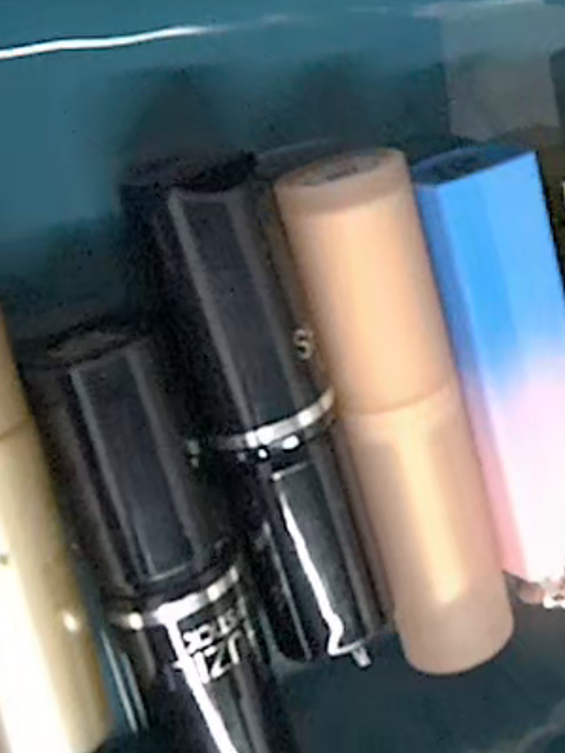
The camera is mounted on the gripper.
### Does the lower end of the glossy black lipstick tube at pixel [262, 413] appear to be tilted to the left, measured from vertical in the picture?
no

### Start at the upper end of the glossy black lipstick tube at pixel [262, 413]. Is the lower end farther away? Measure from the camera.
yes

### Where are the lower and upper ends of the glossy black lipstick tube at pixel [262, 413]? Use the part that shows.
[345, 664] and [180, 159]

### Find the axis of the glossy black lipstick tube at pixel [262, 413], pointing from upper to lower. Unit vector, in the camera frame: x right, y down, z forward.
[0.30, 0.89, 0.34]

